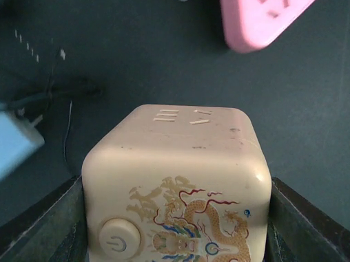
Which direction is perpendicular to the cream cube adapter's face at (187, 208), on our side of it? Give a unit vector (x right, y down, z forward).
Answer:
[-0.09, 0.26, -0.96]
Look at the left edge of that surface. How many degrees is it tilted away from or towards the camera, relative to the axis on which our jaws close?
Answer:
5 degrees away
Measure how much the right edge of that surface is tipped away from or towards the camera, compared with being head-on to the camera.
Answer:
3 degrees towards
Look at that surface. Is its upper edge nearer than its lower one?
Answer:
yes
